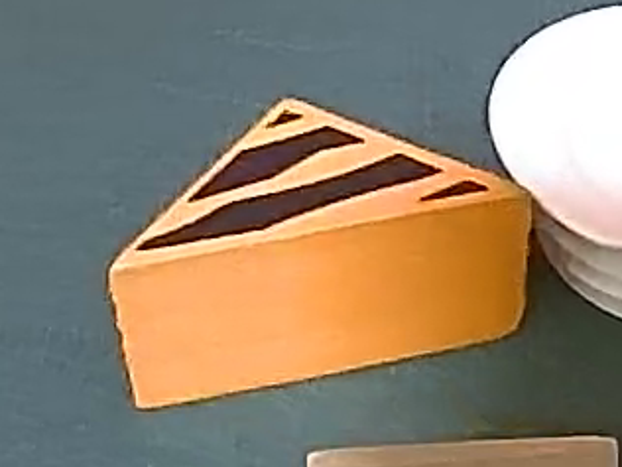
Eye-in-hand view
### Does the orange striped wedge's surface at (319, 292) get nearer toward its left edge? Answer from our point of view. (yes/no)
yes

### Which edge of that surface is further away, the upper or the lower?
lower

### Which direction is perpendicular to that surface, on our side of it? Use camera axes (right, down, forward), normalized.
x=0.20, y=0.65, z=-0.73

